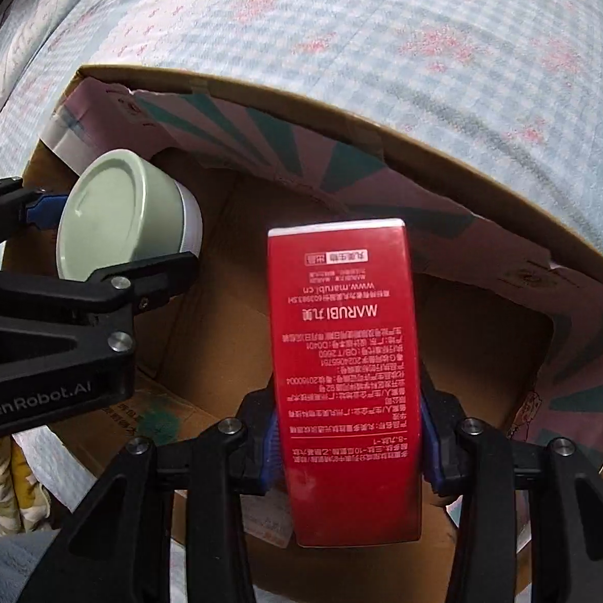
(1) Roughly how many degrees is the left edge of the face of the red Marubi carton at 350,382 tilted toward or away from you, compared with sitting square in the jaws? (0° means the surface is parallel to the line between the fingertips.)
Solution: 2 degrees away.
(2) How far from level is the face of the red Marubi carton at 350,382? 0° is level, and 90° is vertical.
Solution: 7 degrees.
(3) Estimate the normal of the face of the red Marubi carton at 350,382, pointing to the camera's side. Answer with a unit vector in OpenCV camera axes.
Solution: x=-0.18, y=-0.08, z=-0.98
